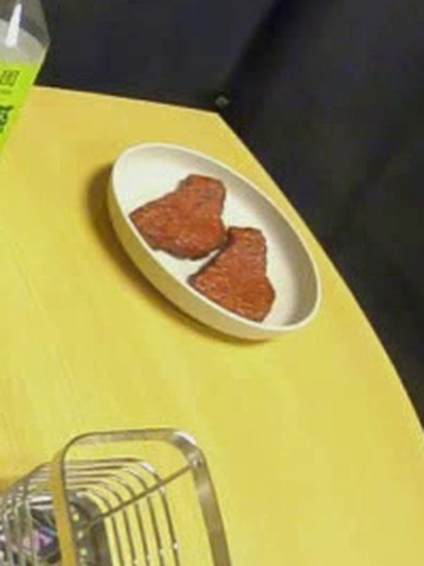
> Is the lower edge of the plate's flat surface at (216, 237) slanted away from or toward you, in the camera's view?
Toward me
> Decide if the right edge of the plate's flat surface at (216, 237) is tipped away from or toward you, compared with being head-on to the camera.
Away from me
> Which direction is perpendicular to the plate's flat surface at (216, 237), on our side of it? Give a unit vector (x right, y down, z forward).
x=0.56, y=-0.59, z=-0.58
